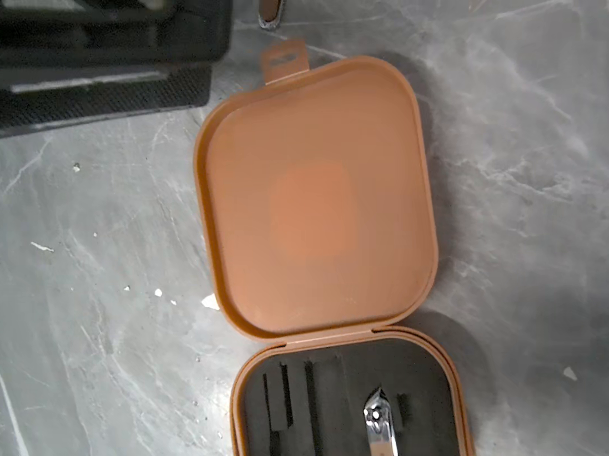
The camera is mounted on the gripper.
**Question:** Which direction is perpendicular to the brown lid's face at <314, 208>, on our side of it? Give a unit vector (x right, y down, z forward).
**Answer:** (-0.29, -0.20, -0.94)

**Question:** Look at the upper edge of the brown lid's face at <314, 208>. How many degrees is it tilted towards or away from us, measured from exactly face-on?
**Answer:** away by 15°

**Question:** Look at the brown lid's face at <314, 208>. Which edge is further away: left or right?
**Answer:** left

